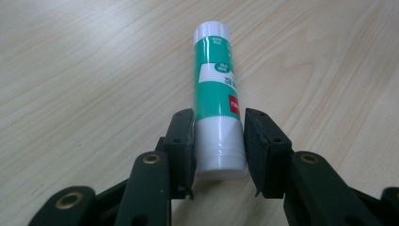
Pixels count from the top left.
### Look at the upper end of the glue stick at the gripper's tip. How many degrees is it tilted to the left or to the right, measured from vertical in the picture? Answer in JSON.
{"direction": "left", "degrees": 6}

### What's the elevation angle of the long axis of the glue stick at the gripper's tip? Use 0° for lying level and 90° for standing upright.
0 degrees

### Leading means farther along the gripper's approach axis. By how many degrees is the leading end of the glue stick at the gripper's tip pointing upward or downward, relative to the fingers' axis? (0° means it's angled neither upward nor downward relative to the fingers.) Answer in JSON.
{"direction": "up", "degrees": 45}

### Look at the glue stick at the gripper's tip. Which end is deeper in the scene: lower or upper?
The upper end

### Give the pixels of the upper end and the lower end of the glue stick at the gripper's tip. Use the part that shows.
(208, 21) and (223, 179)

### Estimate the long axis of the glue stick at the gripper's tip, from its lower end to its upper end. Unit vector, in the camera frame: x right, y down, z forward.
x=-0.05, y=-0.89, z=0.46

